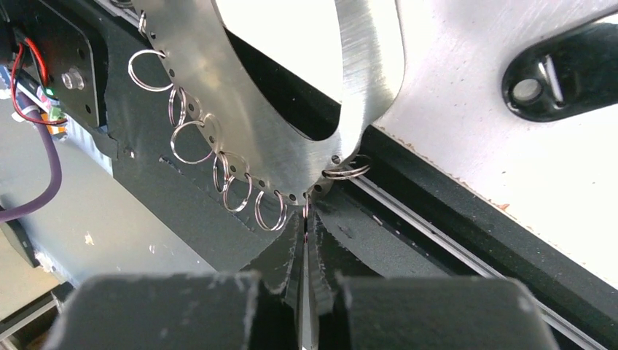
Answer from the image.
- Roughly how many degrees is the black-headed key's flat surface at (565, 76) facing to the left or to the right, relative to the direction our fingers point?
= 35° left
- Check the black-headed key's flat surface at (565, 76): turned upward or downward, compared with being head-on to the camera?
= Down
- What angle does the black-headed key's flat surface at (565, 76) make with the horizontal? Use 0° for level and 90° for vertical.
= 3°
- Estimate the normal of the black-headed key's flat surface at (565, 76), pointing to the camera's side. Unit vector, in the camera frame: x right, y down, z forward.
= [-0.56, 0.43, -0.71]
